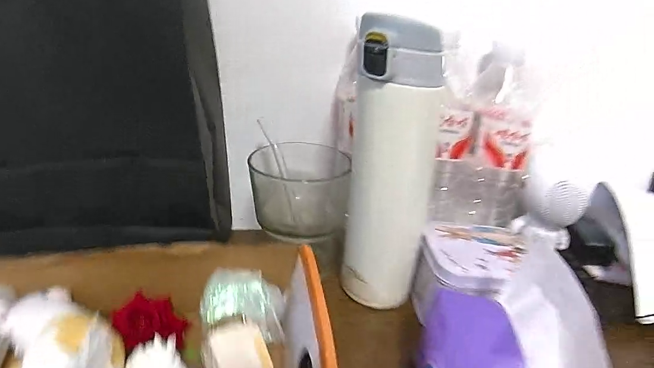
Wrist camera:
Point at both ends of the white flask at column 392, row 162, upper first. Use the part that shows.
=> column 402, row 16 and column 367, row 307
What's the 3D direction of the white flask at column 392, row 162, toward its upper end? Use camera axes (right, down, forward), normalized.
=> (0.07, -0.89, -0.45)
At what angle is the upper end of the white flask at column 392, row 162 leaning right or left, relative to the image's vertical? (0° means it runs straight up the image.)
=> Right by 7 degrees.
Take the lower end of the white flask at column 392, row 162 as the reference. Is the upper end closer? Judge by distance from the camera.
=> Yes.
